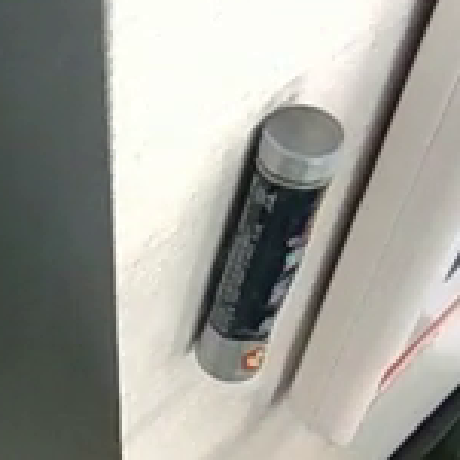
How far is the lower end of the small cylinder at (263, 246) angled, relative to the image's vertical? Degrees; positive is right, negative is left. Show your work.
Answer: Ends: lower (221, 379); upper (307, 105)
Result: -17
